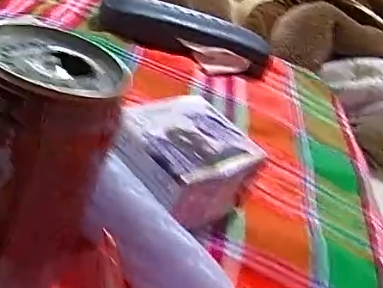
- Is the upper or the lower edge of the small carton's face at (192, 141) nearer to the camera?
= the lower edge
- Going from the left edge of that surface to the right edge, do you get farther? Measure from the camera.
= yes
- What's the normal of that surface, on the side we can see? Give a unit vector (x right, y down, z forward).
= (0.40, -0.76, -0.51)
